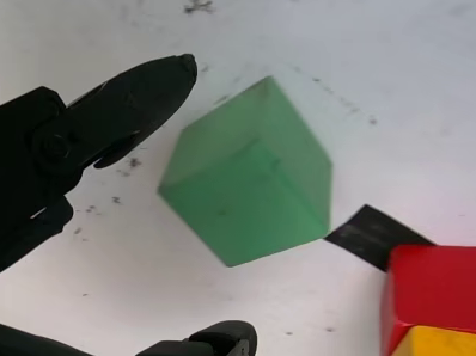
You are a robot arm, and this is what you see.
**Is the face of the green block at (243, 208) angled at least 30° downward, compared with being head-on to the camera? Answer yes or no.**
Yes.

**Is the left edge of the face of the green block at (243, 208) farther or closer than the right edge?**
Farther.

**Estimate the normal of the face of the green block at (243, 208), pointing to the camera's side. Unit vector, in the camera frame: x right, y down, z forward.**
(-0.15, 0.61, -0.78)

